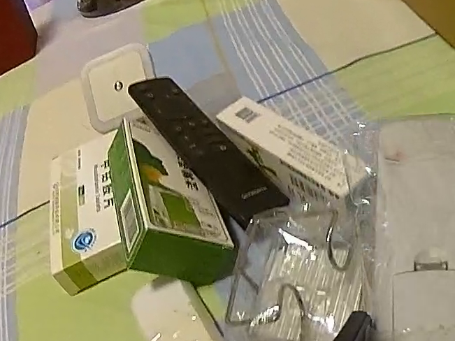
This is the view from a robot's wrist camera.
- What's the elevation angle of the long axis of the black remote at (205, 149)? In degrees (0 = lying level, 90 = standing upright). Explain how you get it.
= Ends: lower (272, 221); upper (142, 74)
Axis, upper to lower (right, down, forward): x=0.57, y=0.60, z=-0.56
Up: x=-0.30, y=-0.69, z=-0.66
Result: 12 degrees
